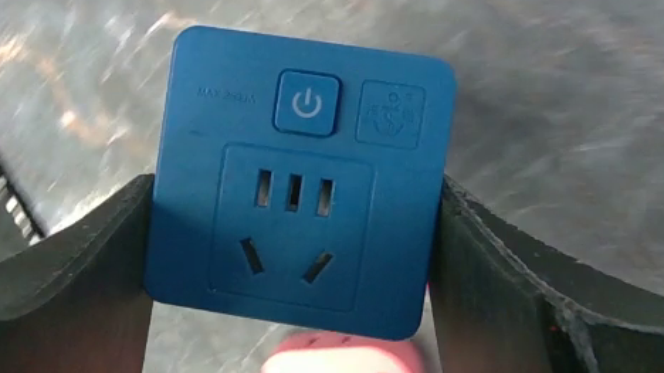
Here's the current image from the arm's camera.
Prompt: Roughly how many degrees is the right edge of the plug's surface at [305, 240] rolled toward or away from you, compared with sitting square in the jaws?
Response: toward me by 3°

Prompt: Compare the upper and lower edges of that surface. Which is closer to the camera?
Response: the upper edge

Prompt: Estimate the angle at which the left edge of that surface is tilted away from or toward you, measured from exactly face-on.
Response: away from me by 2°

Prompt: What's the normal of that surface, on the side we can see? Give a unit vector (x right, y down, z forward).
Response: x=0.00, y=0.16, z=-0.99

